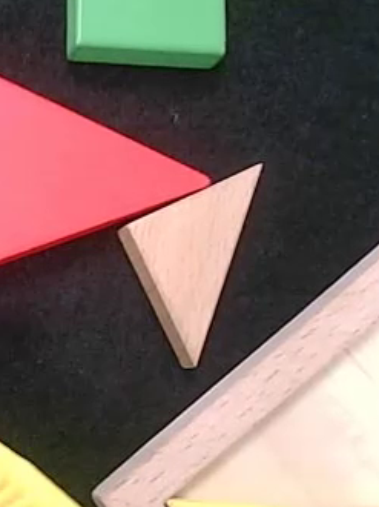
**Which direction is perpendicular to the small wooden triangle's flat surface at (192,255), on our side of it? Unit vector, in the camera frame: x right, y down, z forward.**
x=0.39, y=-0.14, z=-0.91

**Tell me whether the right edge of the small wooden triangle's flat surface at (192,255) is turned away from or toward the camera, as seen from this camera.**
away from the camera

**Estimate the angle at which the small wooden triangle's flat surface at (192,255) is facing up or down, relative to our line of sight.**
8° up

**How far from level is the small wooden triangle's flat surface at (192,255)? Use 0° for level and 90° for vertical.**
4°

